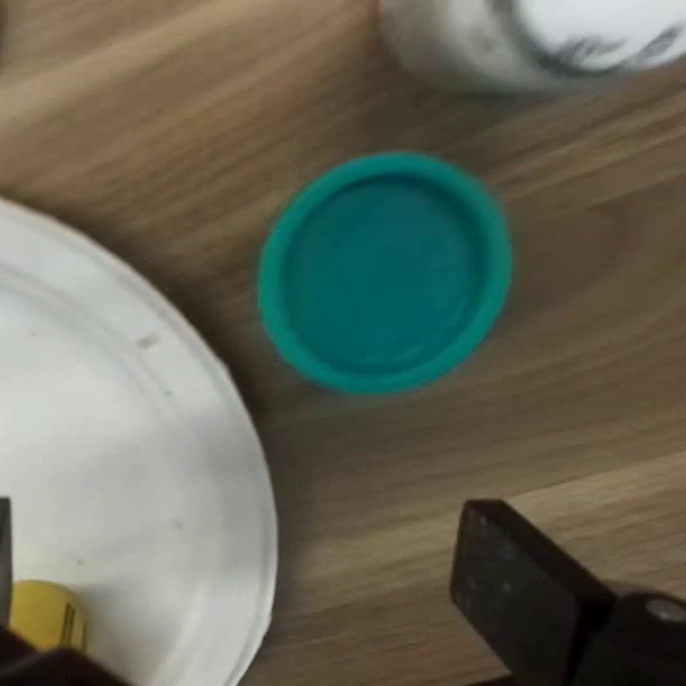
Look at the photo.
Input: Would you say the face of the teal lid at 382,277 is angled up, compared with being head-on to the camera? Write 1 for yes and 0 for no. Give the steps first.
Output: Normal (right, down, forward): [0.18, 0.32, -0.93]
Result: 0
